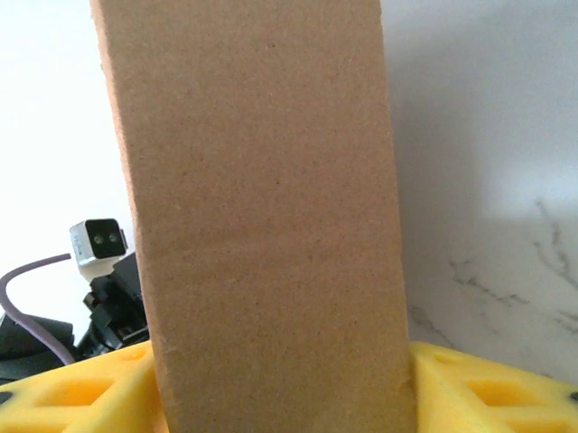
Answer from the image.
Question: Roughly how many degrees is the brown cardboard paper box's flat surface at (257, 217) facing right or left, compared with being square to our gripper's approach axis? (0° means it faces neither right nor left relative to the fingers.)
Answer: 14 degrees right

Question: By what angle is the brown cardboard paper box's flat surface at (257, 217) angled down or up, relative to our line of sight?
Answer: 3 degrees down

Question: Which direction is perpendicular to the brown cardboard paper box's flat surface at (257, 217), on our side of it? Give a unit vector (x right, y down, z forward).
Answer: x=0.22, y=0.06, z=-0.97

